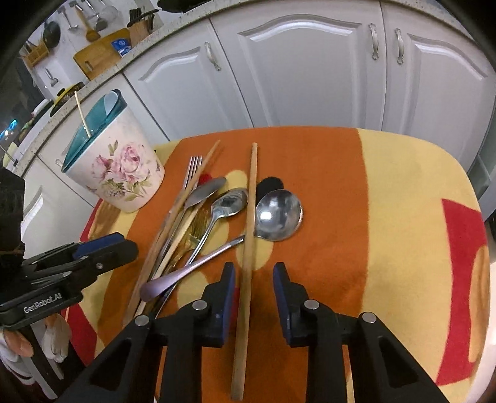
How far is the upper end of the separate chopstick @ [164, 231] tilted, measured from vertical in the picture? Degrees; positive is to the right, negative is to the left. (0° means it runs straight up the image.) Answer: 27
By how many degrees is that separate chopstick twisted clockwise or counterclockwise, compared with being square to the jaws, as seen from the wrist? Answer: 26° clockwise
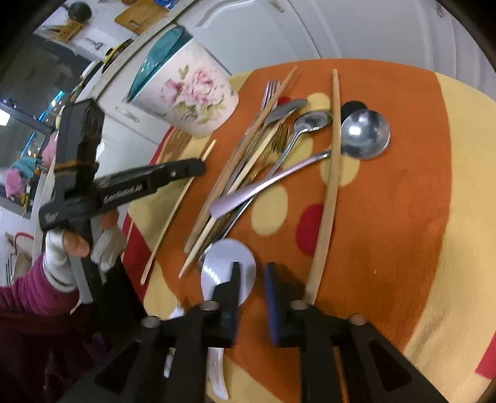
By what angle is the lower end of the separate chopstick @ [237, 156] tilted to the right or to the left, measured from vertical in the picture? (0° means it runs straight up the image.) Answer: 31° to the left
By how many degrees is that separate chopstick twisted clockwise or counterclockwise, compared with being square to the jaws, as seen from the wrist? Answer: 30° clockwise
